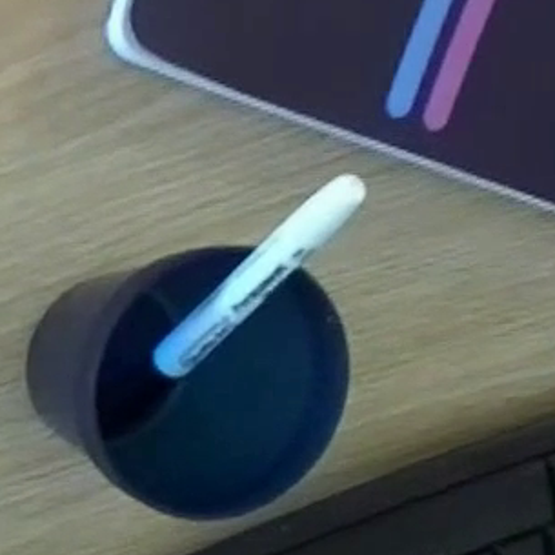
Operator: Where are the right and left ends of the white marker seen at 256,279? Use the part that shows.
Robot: 360,180 and 160,371
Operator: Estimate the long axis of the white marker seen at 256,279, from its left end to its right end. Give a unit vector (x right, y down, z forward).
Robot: x=0.53, y=-0.51, z=-0.68
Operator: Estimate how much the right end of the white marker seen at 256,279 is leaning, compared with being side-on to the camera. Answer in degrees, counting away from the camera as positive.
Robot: -44
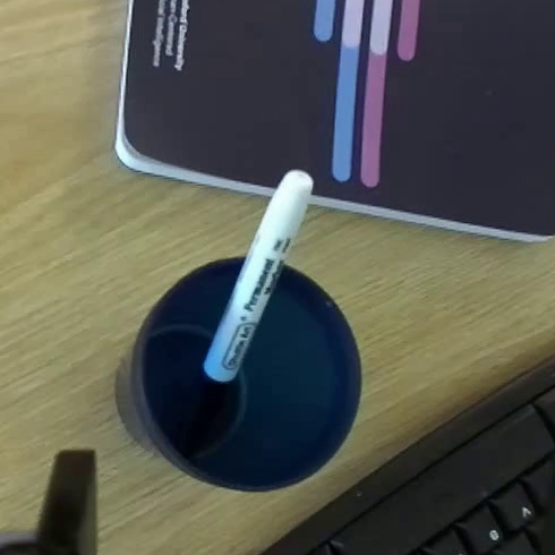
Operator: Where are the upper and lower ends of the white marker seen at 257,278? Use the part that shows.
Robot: 302,171 and 213,381
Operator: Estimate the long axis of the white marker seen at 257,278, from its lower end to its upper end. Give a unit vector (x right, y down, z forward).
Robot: x=0.33, y=-0.74, z=-0.58
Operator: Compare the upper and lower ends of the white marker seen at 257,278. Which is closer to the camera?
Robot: upper
